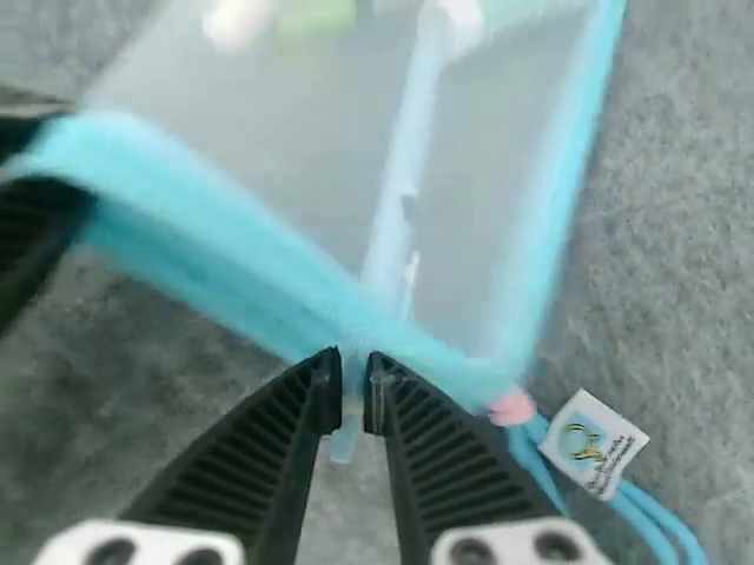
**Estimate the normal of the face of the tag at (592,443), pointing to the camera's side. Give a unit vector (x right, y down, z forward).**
(0.16, -0.14, -0.98)

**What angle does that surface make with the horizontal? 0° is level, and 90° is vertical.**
2 degrees

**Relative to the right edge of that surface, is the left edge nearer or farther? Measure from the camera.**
Nearer

